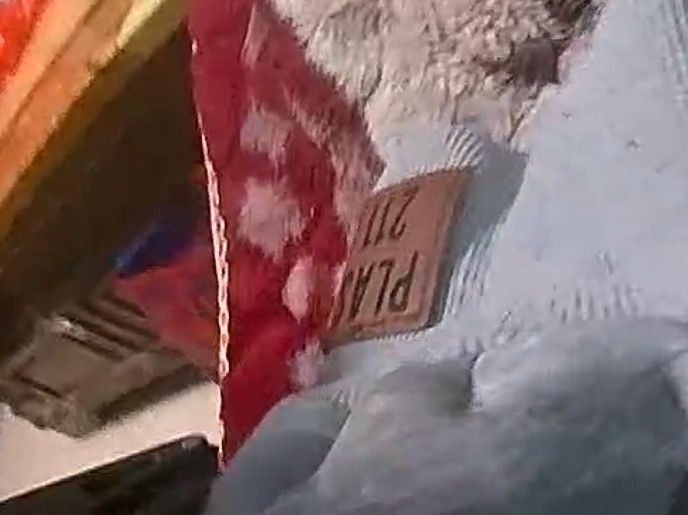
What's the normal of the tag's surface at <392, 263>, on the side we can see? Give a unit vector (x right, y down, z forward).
[-0.78, -0.35, -0.51]
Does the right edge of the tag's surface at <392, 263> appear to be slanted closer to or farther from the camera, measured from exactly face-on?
Closer to the camera.
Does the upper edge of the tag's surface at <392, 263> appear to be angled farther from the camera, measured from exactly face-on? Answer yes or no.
Yes.
